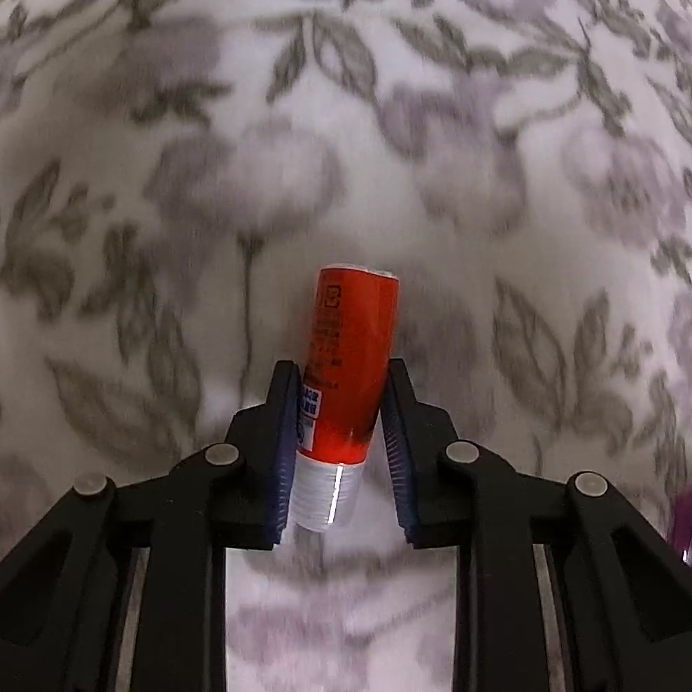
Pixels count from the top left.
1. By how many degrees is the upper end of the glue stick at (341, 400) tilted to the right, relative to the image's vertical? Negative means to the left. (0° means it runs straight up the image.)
10
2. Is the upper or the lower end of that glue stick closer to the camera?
the upper end
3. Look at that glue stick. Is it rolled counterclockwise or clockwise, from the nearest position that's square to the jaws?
clockwise
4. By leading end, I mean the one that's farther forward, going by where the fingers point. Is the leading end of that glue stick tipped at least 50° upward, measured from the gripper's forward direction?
yes
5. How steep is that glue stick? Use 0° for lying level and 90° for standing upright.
7°
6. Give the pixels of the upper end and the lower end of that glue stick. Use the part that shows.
(362, 268) and (317, 531)
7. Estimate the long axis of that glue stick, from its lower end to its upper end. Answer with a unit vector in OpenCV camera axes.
(0.16, -0.98, -0.13)
